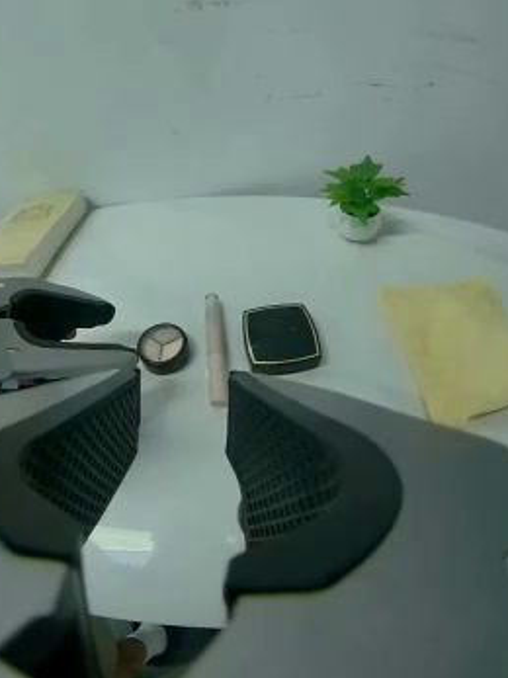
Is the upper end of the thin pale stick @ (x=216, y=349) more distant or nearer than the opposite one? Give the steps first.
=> Ends: upper (x=212, y=293); lower (x=219, y=407)
Axis, lower to upper (right, down, forward): (-0.14, -0.82, 0.56)
Result: more distant
